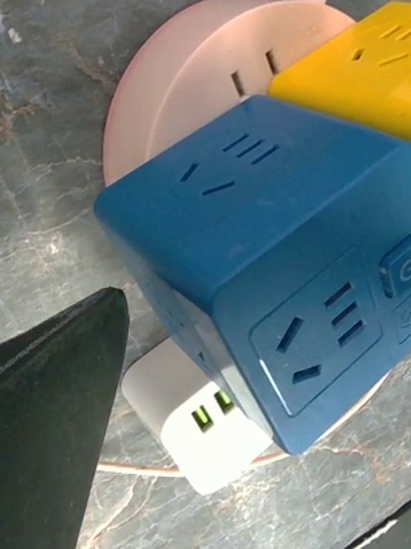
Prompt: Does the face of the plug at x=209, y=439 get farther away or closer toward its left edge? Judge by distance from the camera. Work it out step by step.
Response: Normal (right, down, forward): [0.51, 0.36, -0.78]
Result: closer

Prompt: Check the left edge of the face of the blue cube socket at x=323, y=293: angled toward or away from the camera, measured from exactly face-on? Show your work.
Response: Normal (right, down, forward): [0.48, 0.37, -0.79]
Result: toward

